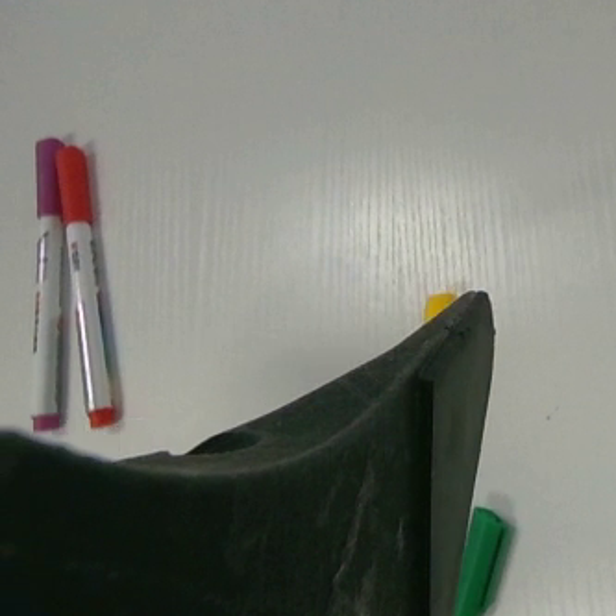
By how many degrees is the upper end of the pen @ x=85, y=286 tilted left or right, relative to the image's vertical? Left by 6°.
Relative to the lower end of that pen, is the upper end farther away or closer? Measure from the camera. Farther away.
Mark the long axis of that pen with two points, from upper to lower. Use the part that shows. x=70, y=146 and x=100, y=427
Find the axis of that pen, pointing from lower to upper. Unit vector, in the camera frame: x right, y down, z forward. x=-0.20, y=-0.94, z=0.28
